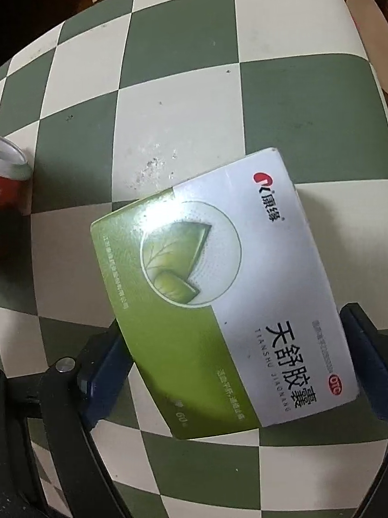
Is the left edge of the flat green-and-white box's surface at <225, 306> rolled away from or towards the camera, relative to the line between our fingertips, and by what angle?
4 deg away
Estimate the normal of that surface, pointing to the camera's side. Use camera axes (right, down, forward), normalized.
(-0.24, 0.05, -0.97)
